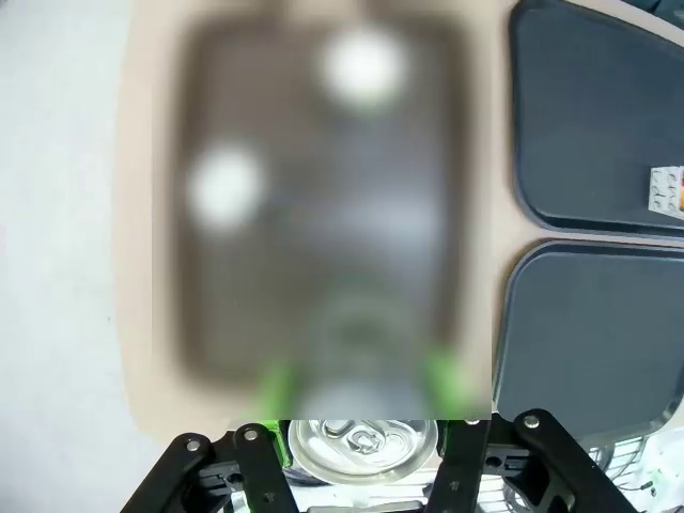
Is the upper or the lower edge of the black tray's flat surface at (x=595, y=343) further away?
lower

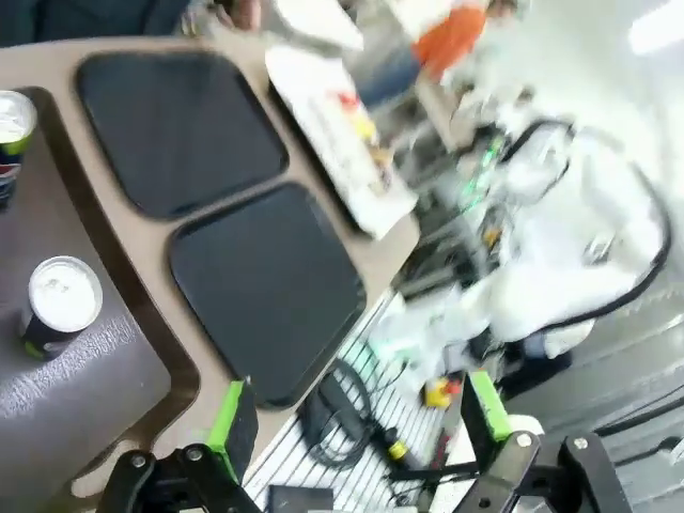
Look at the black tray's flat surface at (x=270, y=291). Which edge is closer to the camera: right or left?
left

